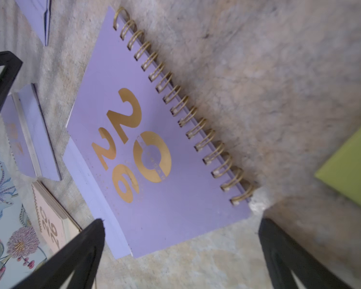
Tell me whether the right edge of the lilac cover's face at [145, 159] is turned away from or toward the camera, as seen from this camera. Toward.
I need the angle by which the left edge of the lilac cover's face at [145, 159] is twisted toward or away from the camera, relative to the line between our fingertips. 33° away.
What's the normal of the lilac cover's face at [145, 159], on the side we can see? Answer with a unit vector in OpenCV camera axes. x=-0.56, y=0.28, z=-0.78
